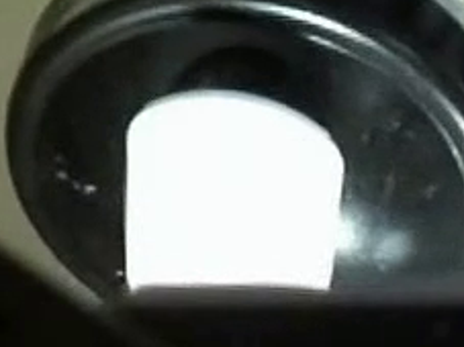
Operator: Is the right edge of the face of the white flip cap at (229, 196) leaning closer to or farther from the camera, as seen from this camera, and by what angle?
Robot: 9 deg closer
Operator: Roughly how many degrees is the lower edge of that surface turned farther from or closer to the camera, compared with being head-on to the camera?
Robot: 38 deg farther
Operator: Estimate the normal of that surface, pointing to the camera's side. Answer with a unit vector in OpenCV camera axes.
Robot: [-0.12, 0.59, -0.80]
